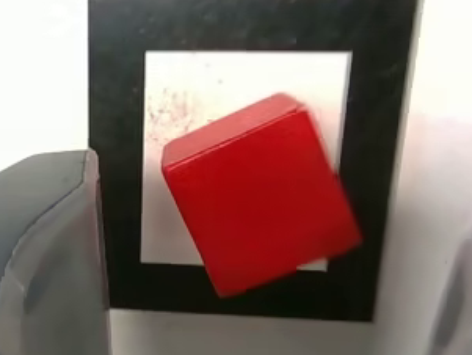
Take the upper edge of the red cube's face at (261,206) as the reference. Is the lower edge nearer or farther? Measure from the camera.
Farther
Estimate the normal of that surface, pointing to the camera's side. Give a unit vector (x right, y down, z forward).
x=0.12, y=0.28, z=-0.95
